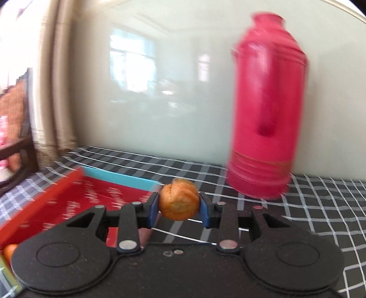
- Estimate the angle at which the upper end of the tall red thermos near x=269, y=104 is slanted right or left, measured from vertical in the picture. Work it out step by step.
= Ends: upper x=264, y=12; lower x=255, y=198
Result: 3 degrees right
